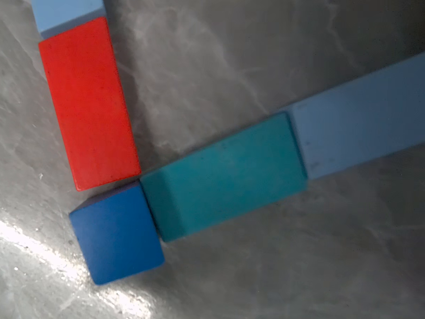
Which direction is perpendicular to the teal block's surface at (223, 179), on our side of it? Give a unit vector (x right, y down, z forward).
(0.33, -0.02, -0.95)

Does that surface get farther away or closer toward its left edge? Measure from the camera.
closer

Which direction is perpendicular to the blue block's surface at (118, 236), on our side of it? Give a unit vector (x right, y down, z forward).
(0.35, -0.01, -0.94)

